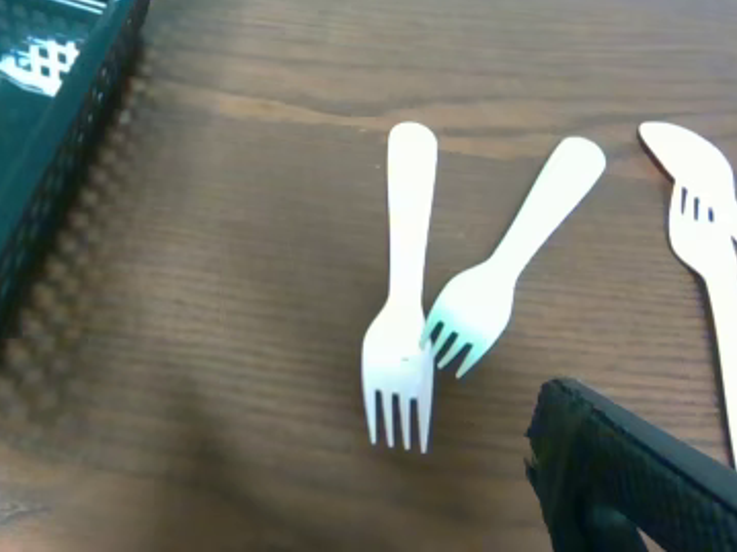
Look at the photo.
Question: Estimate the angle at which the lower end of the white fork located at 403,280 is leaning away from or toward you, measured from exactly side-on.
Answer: toward by 37°

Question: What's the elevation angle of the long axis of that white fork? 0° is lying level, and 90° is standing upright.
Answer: 0°

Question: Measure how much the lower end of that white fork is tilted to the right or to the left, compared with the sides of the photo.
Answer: left by 5°

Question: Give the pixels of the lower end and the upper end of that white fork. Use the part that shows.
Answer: 389,445 and 416,124

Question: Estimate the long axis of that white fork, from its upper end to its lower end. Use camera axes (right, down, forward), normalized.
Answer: (-0.11, 0.81, -0.58)

